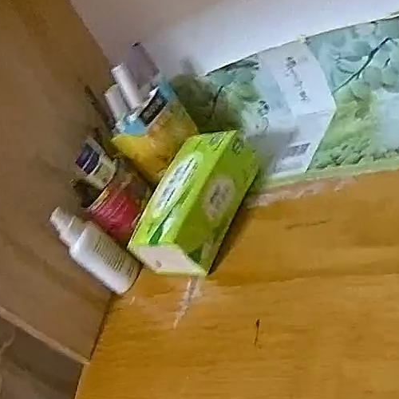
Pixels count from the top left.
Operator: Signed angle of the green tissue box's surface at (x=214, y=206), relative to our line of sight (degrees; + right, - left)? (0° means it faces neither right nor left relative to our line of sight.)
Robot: 41
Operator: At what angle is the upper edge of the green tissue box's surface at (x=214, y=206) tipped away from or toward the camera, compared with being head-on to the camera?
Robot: away by 1 deg
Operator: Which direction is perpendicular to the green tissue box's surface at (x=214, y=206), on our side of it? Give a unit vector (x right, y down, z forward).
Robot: [0.63, -0.02, -0.78]
